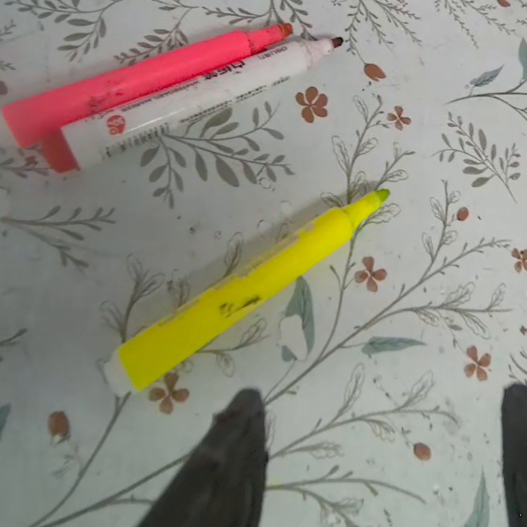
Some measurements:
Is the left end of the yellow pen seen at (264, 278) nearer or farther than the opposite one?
Nearer

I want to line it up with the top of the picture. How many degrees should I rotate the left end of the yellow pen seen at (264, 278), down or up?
Turn it 35° up

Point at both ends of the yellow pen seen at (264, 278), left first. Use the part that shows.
(110, 385) and (388, 192)

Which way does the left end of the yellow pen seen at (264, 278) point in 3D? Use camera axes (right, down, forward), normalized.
x=-0.83, y=0.51, z=-0.23

